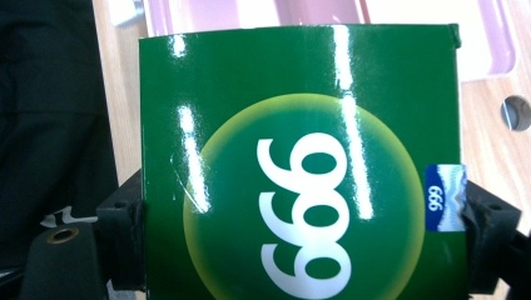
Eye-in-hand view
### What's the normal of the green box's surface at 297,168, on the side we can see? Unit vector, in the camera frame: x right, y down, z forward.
x=-0.02, y=0.00, z=-1.00

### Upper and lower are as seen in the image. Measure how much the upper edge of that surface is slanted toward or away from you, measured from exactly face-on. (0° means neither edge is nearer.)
toward me by 4 degrees

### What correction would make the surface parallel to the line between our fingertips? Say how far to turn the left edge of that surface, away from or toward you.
turn it toward me by 2 degrees

